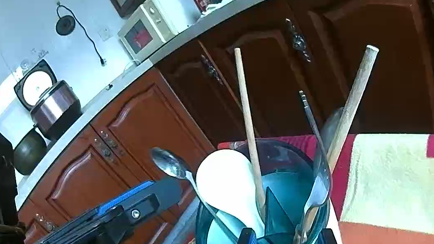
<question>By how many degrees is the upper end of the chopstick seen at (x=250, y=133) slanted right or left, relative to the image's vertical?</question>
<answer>9 degrees left.</answer>
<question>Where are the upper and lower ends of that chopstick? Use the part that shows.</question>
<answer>(x=237, y=47) and (x=265, y=220)</answer>
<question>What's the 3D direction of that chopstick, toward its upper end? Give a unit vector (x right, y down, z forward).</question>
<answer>(-0.17, -0.99, 0.03)</answer>
